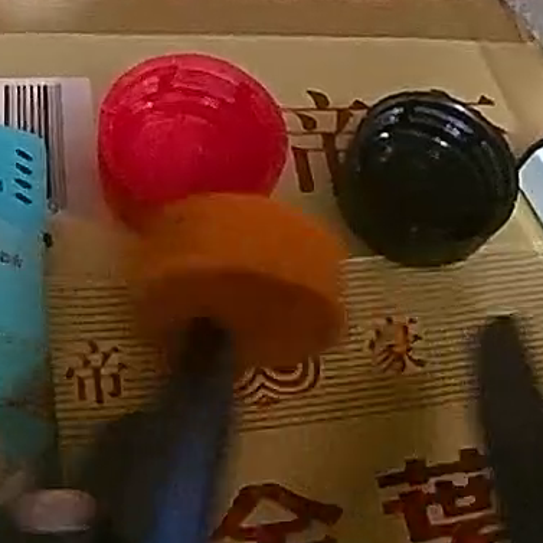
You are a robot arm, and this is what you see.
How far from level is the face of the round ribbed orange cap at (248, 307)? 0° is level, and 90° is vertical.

79 degrees

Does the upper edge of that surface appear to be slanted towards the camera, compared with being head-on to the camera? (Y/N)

Y

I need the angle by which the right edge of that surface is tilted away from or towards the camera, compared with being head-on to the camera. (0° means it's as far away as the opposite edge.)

1 degree towards

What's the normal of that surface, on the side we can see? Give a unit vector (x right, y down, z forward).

x=0.01, y=0.78, z=-0.62

